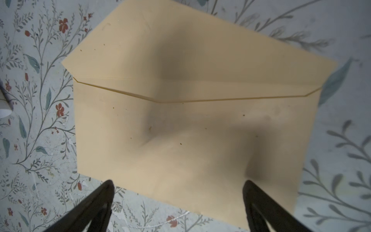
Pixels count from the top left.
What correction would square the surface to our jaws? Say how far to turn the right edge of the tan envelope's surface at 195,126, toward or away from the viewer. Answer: Turn it away from the viewer by 18 degrees.
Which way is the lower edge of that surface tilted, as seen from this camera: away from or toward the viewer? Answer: Away.
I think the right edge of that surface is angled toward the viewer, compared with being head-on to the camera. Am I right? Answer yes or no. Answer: Yes.
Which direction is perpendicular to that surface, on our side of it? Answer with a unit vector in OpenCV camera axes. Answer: [-0.25, 0.17, -0.95]
